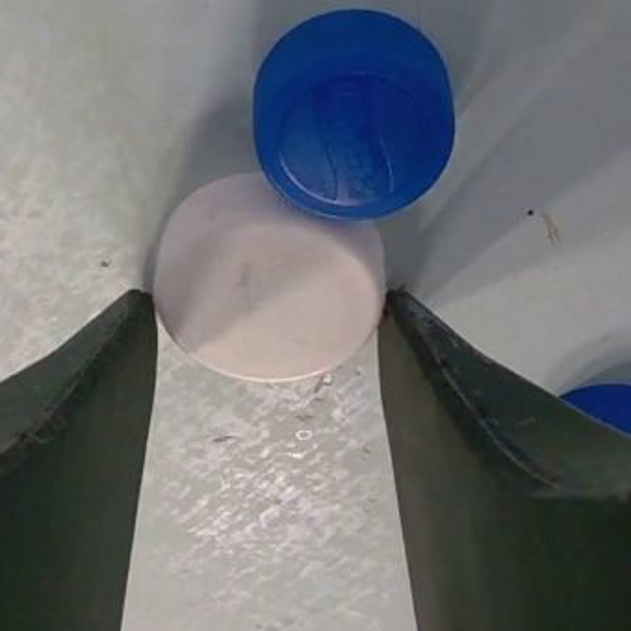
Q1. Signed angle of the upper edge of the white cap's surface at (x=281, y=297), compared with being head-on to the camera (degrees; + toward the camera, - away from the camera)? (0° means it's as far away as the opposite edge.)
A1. 33

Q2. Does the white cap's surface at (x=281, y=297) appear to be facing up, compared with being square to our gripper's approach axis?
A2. Yes

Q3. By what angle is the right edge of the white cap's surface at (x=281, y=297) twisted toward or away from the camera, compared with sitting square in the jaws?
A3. Toward by 1 deg

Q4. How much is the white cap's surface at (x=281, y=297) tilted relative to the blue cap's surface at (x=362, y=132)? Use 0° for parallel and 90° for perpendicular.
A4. 4 deg

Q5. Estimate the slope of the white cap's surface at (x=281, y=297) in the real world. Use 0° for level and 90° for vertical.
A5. 10 deg

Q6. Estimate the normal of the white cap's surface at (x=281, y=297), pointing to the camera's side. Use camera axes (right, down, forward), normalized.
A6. (0.03, 0.56, -0.83)

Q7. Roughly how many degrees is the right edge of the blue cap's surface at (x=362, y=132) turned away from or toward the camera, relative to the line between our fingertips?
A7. Away by 3 deg

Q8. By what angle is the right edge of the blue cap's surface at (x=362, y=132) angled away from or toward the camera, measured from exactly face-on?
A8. Away by 9 deg

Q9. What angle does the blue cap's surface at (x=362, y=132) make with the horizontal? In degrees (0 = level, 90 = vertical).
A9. 12 deg

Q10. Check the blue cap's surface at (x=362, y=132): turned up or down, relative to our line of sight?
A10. Down

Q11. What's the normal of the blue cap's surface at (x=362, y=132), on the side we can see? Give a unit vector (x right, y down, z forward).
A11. (0.09, 0.53, -0.84)

